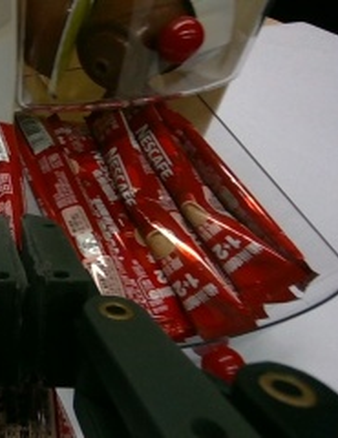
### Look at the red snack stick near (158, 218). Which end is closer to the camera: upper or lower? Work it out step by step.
Ends: upper (94, 112); lower (229, 337)
Axis, lower to upper (right, down, forward): x=-0.46, y=-0.81, z=0.37
Result: The lower end

